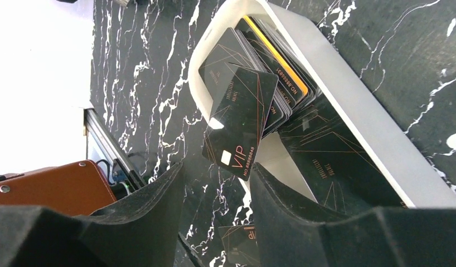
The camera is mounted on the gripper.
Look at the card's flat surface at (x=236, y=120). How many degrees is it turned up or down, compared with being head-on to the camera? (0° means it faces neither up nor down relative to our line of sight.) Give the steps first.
Normal (right, down, forward): x=-0.61, y=0.07, z=-0.79
Result: 2° down
